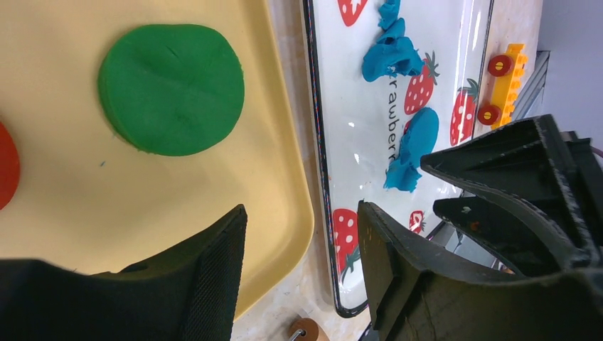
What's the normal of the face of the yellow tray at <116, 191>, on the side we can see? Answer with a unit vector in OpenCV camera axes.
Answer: [0.67, 0.28, -0.69]
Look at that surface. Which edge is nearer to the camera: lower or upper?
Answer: Upper.
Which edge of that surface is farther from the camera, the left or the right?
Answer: Right.
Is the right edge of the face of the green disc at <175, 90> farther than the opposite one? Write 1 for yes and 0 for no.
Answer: 1
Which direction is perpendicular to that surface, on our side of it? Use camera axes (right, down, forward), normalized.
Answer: [0.68, 0.28, -0.68]
